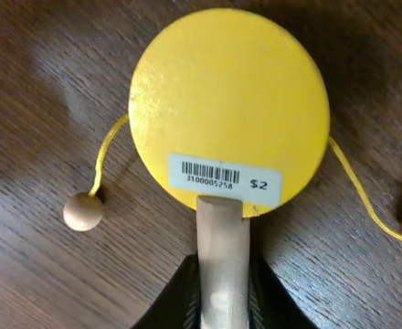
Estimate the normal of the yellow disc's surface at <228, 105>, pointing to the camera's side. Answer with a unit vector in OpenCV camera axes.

[-0.30, 0.31, -0.90]

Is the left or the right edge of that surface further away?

Left.

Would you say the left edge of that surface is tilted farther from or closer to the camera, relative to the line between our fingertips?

Farther.

